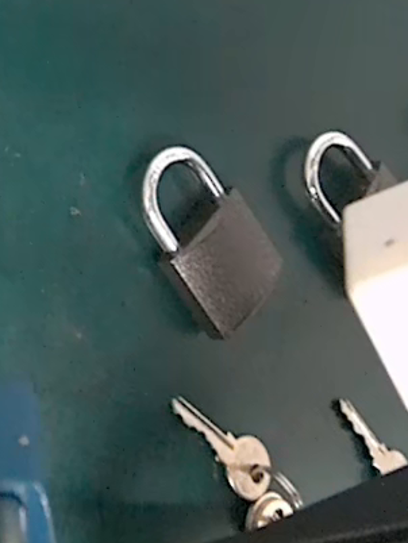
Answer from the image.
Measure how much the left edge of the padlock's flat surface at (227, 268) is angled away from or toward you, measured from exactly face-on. 40 degrees toward me
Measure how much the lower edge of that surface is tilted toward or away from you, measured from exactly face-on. 5 degrees away from me
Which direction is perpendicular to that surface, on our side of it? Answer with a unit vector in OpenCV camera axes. x=0.62, y=0.08, z=-0.78
